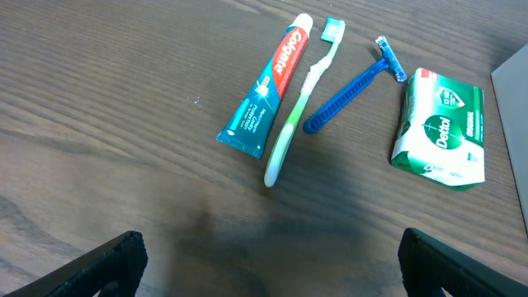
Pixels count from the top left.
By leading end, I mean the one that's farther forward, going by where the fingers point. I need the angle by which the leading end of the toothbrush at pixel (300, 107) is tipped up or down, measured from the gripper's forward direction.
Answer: 34 degrees up
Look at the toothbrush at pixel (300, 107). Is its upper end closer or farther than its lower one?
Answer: farther
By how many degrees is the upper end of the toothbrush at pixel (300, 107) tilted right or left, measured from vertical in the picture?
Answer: 27 degrees right
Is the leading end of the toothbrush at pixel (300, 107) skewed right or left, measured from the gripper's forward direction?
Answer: right
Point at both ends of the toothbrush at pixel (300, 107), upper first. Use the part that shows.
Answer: (344, 21) and (261, 183)
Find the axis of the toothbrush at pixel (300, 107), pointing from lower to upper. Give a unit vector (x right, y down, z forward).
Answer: x=0.43, y=-0.78, z=0.45
